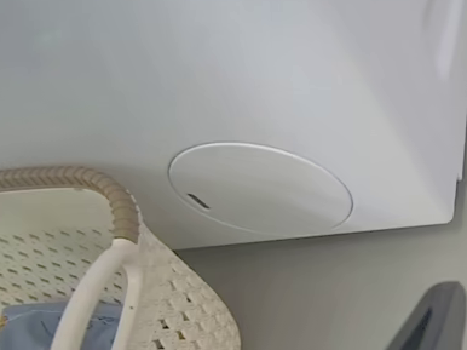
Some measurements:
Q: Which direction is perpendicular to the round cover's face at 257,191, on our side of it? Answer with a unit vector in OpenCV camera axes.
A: (-0.24, 0.83, -0.50)
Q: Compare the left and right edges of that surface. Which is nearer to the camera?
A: The right edge.
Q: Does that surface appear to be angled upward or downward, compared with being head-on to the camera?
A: Downward.
